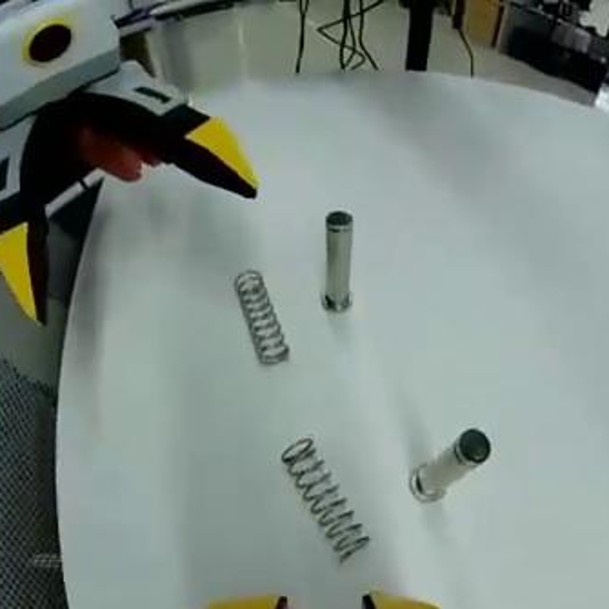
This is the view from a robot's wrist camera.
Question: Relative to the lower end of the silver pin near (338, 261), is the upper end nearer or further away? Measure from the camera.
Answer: Nearer

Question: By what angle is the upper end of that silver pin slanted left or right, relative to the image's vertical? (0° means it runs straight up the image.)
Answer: Right by 2 deg

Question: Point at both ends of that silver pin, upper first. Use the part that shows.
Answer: (340, 211) and (337, 311)

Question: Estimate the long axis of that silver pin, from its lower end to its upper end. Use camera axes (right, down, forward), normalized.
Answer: [-0.05, -0.62, -0.79]

